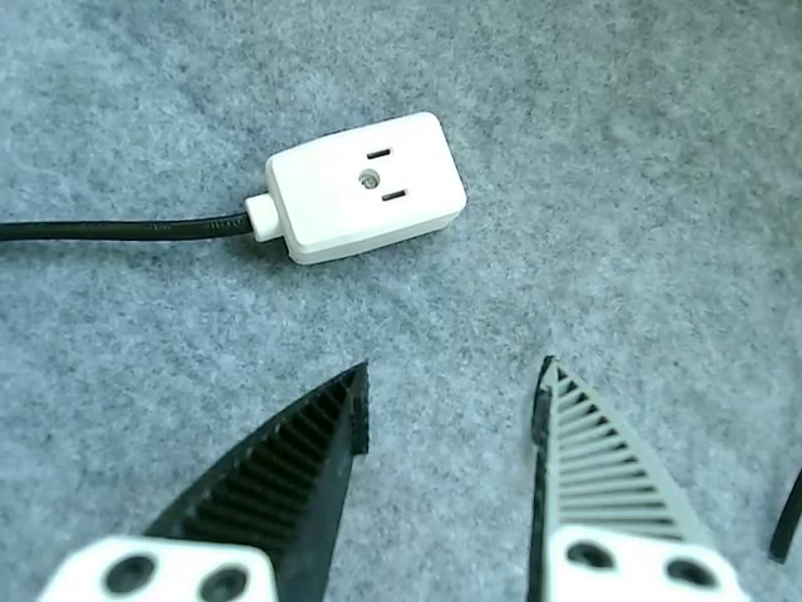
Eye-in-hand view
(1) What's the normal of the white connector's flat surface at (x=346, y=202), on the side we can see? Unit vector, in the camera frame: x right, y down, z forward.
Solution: x=0.17, y=-0.18, z=-0.97
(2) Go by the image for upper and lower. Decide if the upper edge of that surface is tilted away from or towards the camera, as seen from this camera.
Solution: away from the camera
